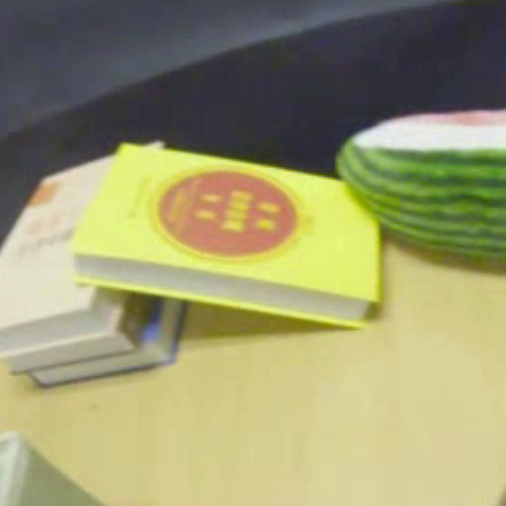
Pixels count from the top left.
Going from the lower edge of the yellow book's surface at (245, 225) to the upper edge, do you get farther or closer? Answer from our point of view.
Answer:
farther
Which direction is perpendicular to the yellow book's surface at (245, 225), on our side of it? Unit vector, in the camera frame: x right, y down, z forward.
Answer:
x=0.15, y=-0.70, z=-0.70
